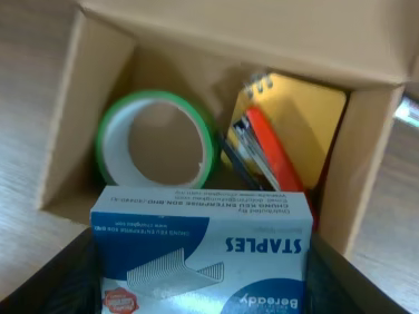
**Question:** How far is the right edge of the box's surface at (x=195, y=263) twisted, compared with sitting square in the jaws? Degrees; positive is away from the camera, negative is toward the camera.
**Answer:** -3

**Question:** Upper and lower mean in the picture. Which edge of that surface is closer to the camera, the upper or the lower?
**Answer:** upper

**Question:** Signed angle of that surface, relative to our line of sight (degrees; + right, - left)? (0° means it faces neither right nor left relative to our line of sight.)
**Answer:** -5

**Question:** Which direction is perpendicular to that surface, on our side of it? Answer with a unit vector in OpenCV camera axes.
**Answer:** x=-0.03, y=0.33, z=-0.94

